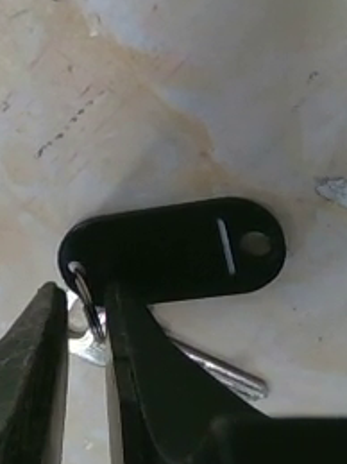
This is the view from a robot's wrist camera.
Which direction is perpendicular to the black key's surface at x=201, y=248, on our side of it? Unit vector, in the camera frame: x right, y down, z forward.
x=-0.10, y=0.41, z=-0.91
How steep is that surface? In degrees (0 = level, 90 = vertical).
10 degrees.
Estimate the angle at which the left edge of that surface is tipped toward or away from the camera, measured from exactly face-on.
Away by 4 degrees.
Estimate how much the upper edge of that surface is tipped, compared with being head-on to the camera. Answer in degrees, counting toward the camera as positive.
26
